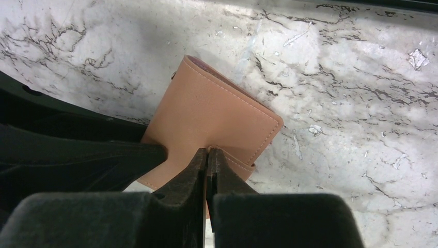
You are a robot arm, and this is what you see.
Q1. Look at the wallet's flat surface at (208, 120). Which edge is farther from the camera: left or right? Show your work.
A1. Normal (right, down, forward): (-0.23, 0.35, -0.91)
Result: The left edge.

